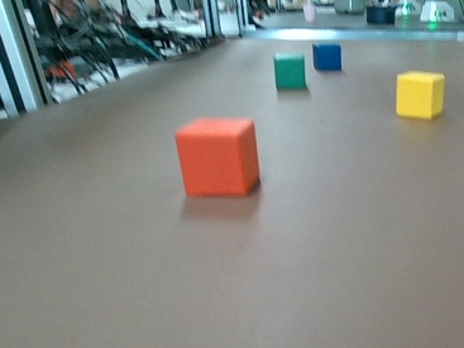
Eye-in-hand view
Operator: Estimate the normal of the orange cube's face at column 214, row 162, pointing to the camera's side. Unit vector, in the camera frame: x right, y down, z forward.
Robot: (-0.26, 0.36, -0.90)
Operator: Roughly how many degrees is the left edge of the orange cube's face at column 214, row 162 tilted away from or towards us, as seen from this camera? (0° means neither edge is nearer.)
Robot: 18° away
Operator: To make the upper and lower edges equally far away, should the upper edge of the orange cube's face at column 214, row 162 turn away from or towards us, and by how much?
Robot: turn it 21° away from us
